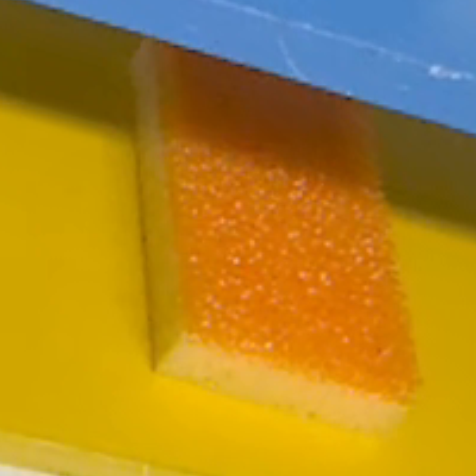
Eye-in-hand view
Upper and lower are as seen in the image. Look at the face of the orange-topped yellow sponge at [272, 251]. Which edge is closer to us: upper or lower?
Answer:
the lower edge
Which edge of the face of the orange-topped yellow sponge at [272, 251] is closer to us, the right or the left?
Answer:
the left edge
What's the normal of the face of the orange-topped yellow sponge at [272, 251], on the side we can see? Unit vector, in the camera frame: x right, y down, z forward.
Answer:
(0.48, -0.60, -0.64)
